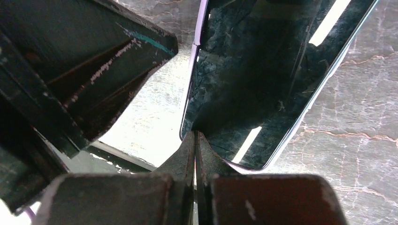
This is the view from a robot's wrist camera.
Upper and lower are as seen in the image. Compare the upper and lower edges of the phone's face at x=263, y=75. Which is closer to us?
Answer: Upper
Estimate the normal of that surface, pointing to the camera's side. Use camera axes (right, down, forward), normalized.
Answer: [-0.31, 0.48, -0.82]
